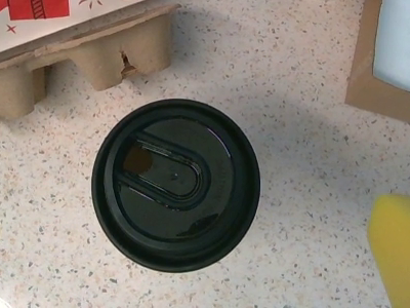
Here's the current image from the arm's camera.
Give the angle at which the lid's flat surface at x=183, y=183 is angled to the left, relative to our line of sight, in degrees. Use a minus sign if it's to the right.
-1
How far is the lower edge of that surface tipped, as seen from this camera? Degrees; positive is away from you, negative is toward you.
-6
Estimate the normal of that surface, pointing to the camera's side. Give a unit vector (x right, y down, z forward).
x=0.07, y=-0.17, z=-0.98
